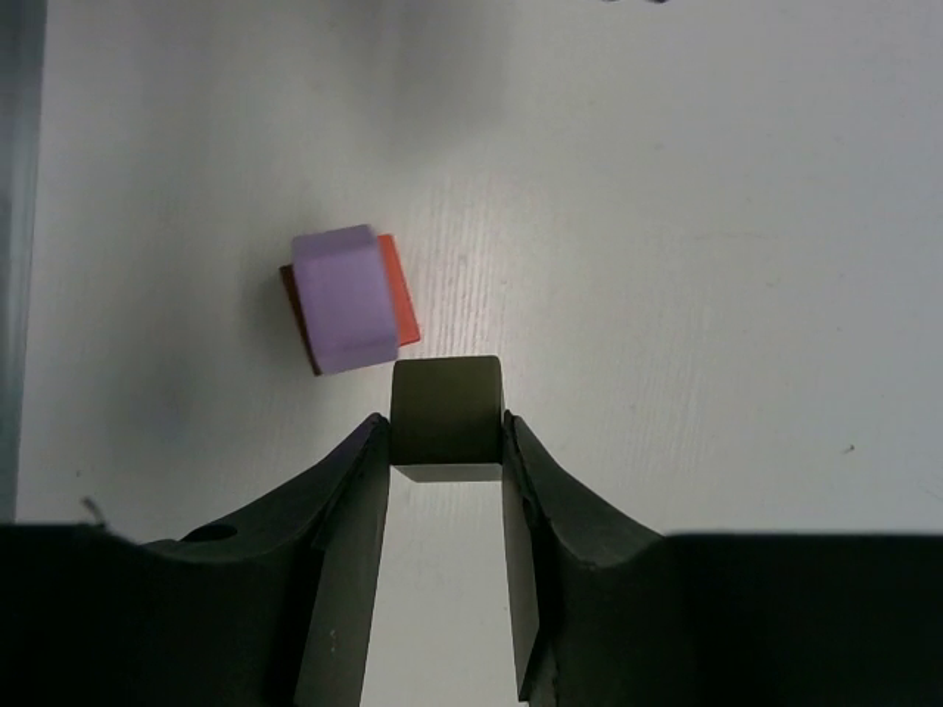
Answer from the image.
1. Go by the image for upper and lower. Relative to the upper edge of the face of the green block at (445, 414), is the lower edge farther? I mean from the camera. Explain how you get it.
Normal (right, down, forward): [0.01, -0.43, -0.90]
Result: No
